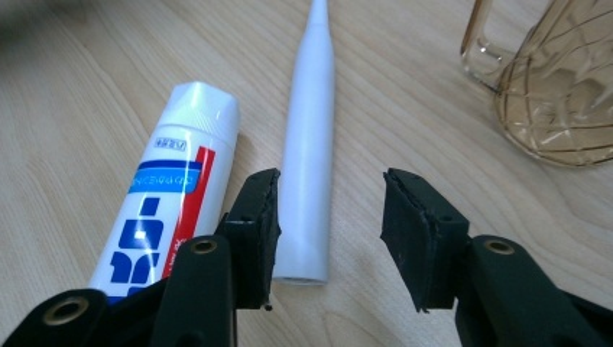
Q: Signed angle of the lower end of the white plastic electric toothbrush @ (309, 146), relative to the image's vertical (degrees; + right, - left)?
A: -3
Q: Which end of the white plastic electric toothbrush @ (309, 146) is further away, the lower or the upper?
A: the upper end
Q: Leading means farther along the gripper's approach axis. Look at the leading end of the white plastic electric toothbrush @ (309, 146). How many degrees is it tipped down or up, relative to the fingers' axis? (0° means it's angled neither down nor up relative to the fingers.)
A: up by 45 deg
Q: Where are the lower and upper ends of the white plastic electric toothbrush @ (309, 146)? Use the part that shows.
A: (301, 282) and (318, 0)
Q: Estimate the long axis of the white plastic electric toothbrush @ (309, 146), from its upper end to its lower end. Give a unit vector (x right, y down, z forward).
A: (-0.05, 0.89, -0.45)
